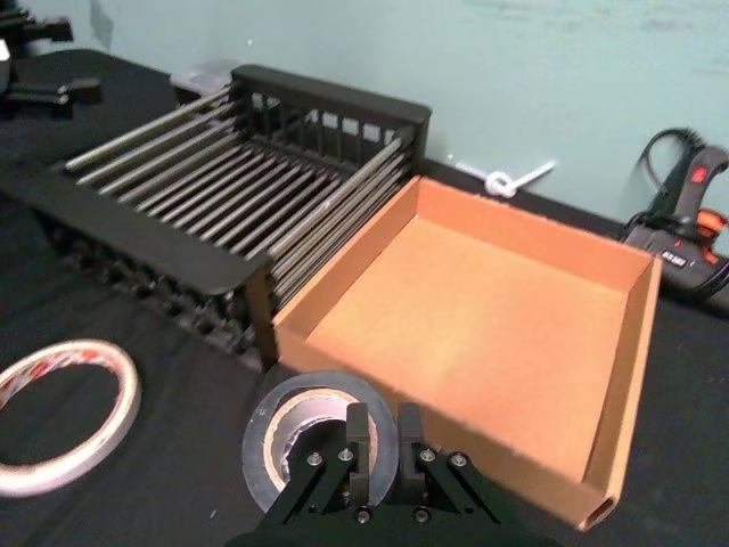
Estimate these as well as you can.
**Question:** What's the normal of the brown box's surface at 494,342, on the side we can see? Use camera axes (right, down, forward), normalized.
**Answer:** [0.02, -0.74, -0.68]

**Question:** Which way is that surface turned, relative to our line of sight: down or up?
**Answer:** up

